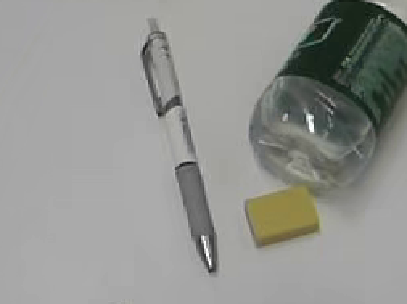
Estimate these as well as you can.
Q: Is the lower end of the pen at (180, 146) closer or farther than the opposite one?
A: closer
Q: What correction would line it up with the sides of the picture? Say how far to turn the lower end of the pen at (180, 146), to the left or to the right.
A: turn it left by 15 degrees
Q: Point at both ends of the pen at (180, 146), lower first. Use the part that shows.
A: (215, 272) and (146, 19)
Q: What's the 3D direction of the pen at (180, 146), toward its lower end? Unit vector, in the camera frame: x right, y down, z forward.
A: x=0.24, y=0.84, z=-0.49
